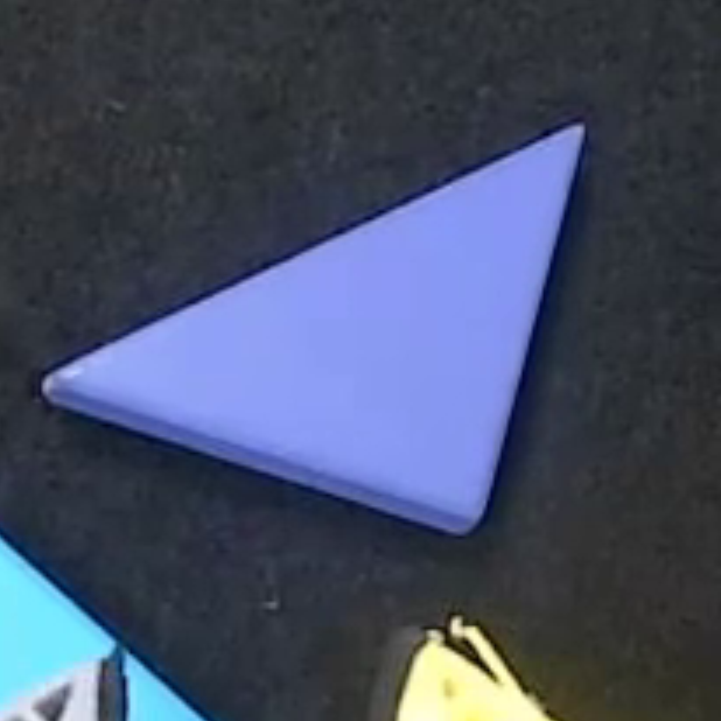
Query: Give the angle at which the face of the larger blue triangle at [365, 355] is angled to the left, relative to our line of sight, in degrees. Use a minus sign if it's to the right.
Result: -10
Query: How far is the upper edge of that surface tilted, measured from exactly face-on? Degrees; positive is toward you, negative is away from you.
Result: -18
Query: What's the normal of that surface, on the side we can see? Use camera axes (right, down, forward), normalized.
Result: [0.16, -0.30, -0.94]
